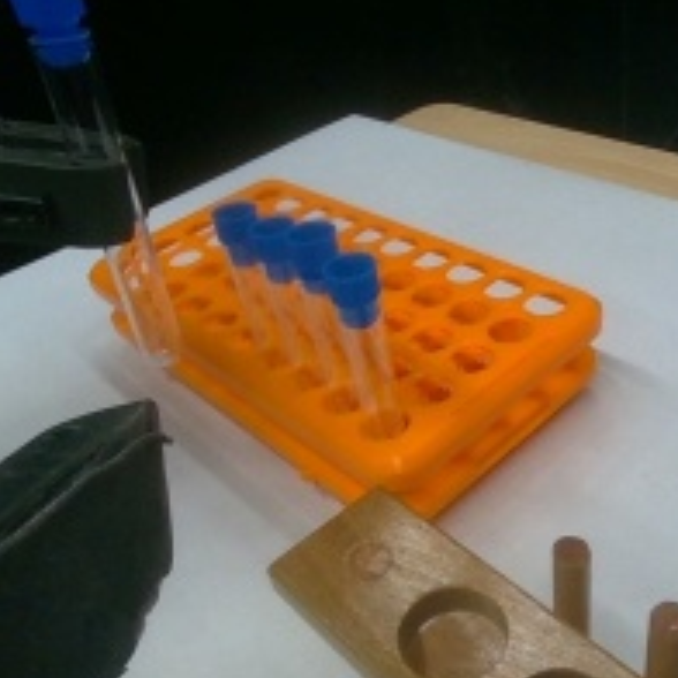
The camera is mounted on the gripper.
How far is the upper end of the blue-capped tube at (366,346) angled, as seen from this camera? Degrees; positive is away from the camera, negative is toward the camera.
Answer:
-42
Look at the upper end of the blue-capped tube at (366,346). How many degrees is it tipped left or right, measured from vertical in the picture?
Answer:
Left by 12°
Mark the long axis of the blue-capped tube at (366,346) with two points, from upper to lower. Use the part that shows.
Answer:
(346,253) and (386,438)
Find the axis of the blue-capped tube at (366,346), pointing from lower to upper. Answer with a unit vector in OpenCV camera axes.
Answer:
[-0.18, -0.75, -0.64]
